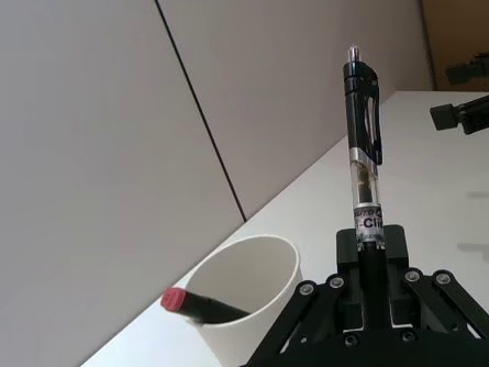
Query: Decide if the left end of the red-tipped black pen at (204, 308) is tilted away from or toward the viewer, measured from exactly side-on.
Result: toward
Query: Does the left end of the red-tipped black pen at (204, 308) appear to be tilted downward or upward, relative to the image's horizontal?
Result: up
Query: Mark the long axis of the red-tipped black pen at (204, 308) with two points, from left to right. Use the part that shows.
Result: (161, 297) and (246, 319)
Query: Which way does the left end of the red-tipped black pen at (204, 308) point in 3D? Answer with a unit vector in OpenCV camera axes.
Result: x=-0.61, y=-0.39, z=-0.69
